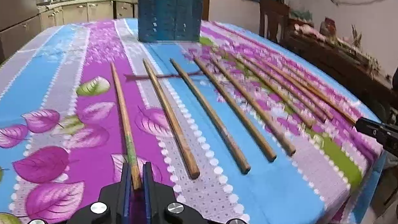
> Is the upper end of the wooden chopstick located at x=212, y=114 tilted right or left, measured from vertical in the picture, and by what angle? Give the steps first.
Ends: upper x=171, y=58; lower x=248, y=172
Result: Left by 34 degrees.
